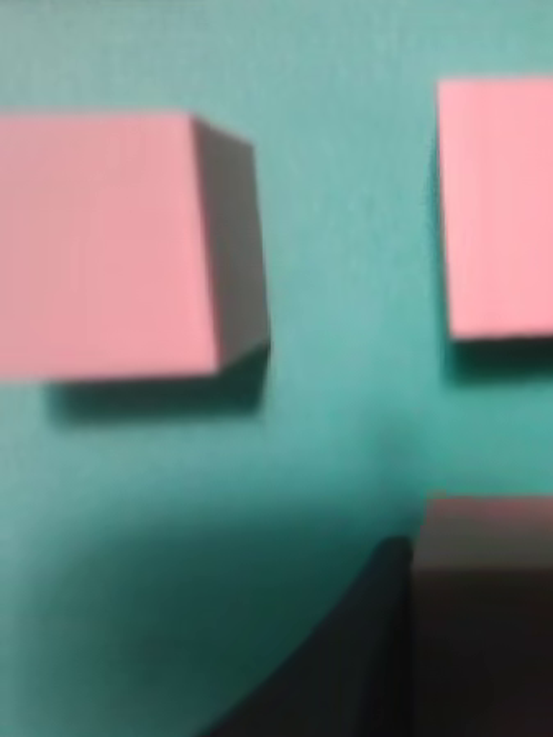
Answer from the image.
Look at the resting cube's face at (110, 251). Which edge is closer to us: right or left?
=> The right edge.
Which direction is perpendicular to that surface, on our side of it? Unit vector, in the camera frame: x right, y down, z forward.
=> x=-0.20, y=0.19, z=-0.96
